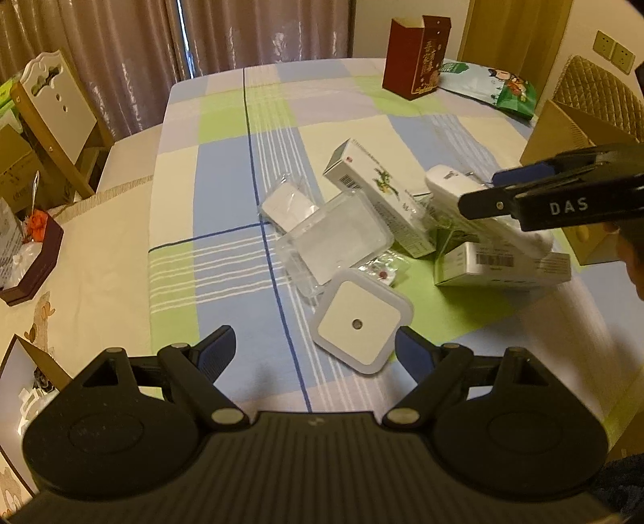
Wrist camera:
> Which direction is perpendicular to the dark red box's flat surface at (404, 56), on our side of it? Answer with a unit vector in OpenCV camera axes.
[-0.71, 0.58, -0.40]
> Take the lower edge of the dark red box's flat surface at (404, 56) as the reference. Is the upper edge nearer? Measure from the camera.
yes
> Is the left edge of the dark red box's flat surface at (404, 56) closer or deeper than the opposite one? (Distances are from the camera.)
deeper
